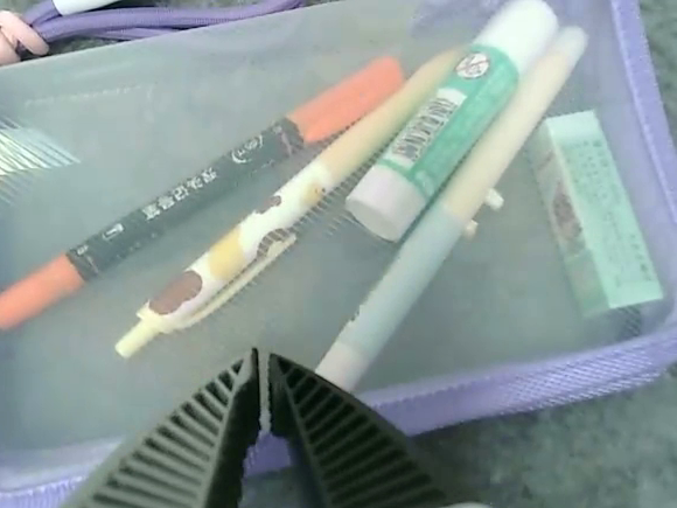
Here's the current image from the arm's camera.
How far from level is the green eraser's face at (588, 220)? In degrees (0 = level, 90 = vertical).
10°
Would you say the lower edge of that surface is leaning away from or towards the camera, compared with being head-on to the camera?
towards
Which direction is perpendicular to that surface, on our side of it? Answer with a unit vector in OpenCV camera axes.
x=-0.07, y=-0.27, z=-0.96
